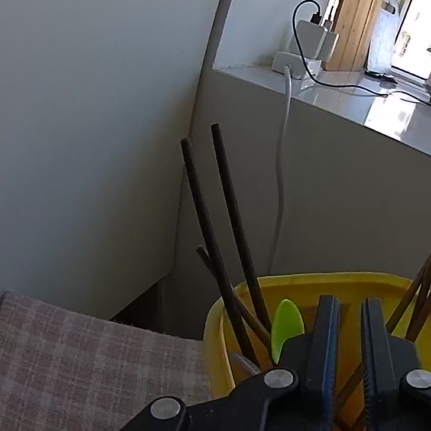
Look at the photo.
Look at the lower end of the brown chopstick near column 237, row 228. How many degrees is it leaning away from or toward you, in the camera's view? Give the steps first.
Ends: lower column 267, row 330; upper column 215, row 123
Axis, upper to lower (right, down, forward): x=0.25, y=0.96, z=0.15
Result: away from me by 12 degrees
